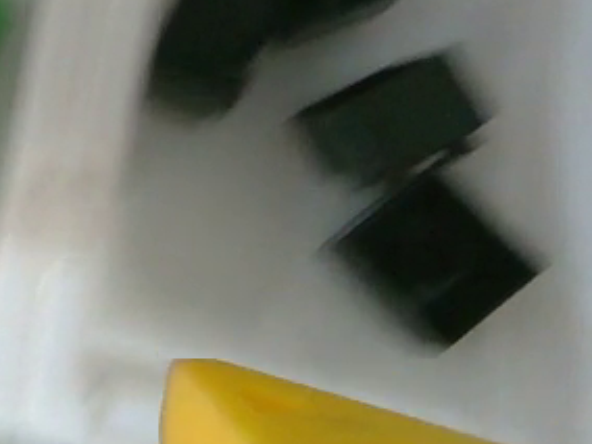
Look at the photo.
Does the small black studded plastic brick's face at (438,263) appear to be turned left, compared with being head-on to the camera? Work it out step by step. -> Normal (right, down, forward): x=0.21, y=-0.09, z=-0.97
Result: Nope.
